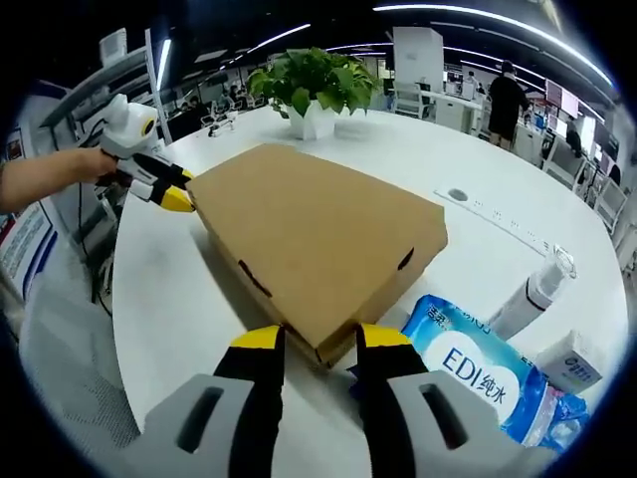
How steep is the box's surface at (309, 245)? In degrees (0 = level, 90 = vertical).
1°.
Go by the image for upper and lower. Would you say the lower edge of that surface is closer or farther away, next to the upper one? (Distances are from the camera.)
Closer.
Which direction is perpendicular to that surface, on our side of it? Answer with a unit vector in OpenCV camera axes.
(-0.12, -0.70, -0.70)
